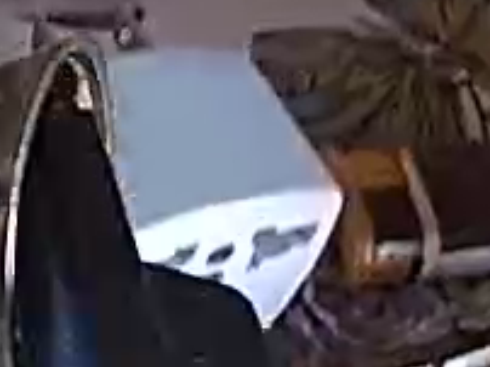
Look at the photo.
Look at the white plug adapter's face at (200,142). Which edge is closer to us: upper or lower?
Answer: The lower edge.
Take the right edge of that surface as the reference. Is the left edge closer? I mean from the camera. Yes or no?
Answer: Yes.
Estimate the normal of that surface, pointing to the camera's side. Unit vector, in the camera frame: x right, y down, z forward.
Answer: x=0.24, y=-0.68, z=-0.69
